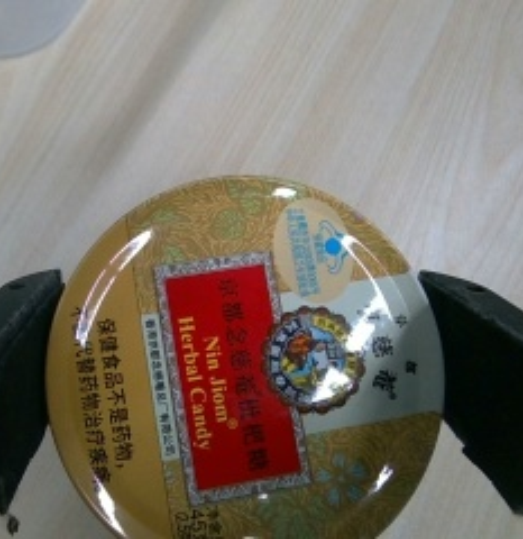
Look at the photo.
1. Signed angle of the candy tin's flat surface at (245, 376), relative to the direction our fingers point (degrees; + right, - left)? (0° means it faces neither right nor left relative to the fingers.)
4
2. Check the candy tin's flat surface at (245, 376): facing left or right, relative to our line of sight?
Right.
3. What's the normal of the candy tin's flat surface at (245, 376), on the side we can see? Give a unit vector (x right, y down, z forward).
[0.19, -0.12, -0.97]
